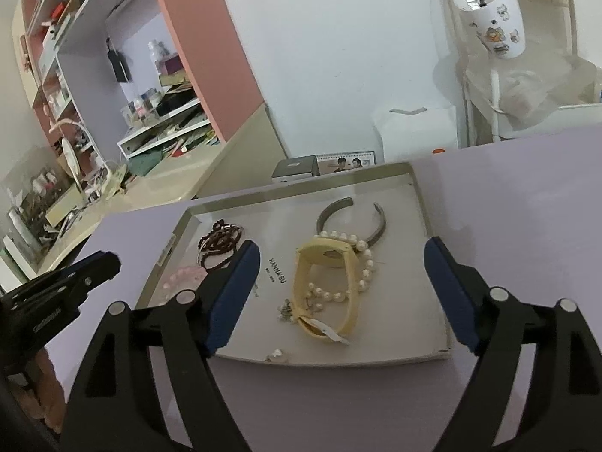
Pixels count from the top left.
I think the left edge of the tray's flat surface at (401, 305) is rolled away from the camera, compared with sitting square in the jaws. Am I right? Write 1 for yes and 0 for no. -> 1
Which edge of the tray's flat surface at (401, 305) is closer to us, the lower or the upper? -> Lower.
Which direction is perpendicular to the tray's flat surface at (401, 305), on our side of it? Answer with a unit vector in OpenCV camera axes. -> [-0.37, -0.64, -0.67]
